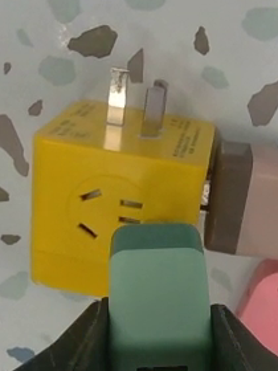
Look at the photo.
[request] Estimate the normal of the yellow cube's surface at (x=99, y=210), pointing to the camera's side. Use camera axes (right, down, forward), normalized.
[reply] (-0.17, 0.34, -0.93)
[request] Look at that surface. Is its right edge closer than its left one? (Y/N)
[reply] Y
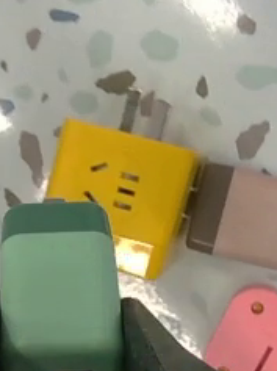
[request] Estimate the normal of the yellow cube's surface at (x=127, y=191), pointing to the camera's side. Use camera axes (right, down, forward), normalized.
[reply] (-0.18, 0.02, -0.98)
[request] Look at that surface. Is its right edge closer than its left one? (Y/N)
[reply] Y
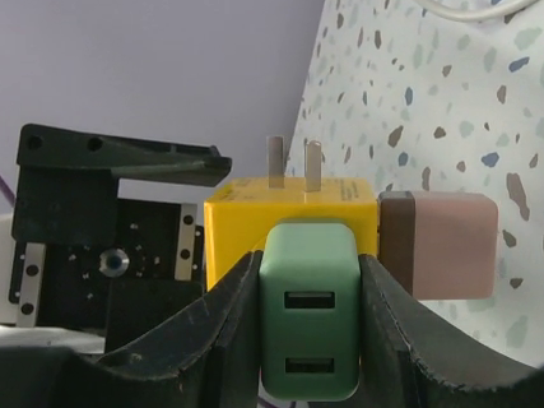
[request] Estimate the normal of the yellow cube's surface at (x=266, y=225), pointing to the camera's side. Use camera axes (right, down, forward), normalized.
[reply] (-0.12, 0.19, -0.97)
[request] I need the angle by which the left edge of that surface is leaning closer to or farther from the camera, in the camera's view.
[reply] 8 degrees farther from the camera
